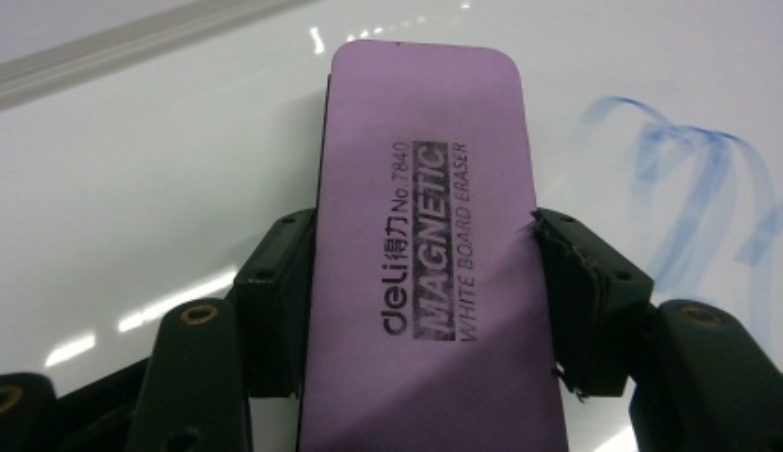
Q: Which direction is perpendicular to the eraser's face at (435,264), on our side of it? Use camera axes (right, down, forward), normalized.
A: x=0.07, y=-0.34, z=-0.94
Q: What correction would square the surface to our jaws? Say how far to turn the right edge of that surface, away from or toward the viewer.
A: Turn it toward the viewer by 3°.
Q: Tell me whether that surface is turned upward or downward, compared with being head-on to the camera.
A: Up.
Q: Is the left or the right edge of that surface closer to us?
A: Left.
